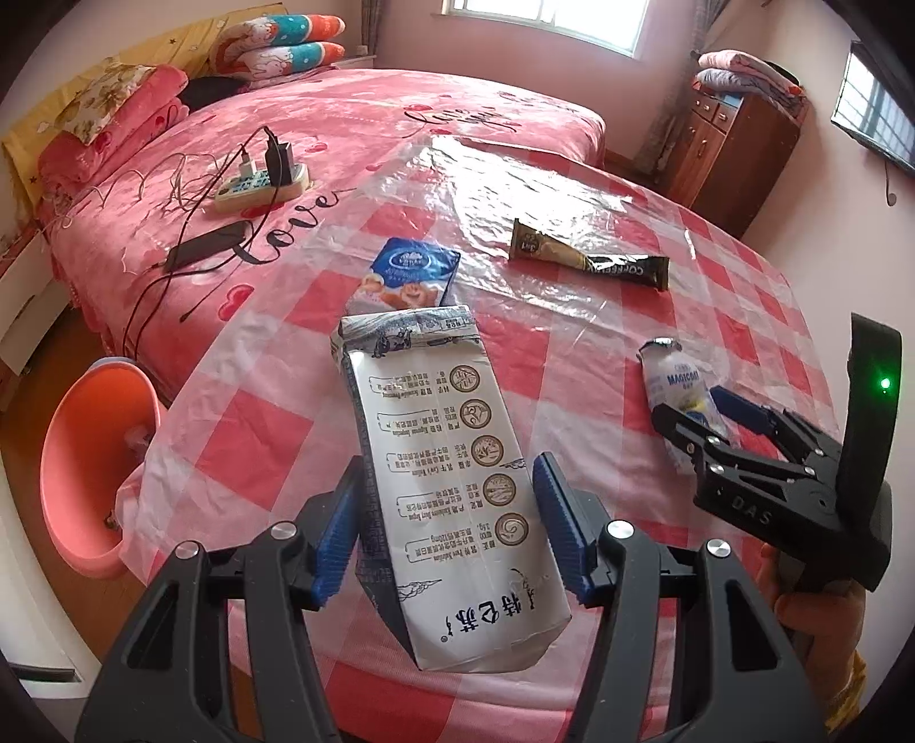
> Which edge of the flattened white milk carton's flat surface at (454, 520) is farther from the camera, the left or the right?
The right edge
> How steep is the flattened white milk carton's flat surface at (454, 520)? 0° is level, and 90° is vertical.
8°
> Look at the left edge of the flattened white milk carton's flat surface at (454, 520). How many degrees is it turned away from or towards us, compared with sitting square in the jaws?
Towards us by 13°
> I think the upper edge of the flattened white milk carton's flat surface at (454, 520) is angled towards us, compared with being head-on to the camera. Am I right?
Nope
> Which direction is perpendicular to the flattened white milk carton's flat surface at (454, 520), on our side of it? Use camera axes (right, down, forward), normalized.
(0.25, -0.55, -0.80)
